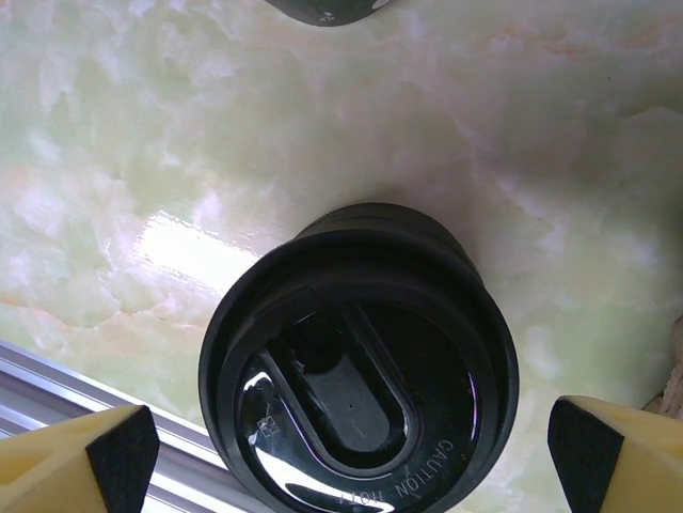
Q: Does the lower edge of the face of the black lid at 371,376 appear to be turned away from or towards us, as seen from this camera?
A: away
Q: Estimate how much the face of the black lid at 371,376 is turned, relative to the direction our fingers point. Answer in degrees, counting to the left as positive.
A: 1
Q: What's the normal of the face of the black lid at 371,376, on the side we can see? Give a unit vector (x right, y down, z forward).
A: (-0.03, 0.19, -0.98)
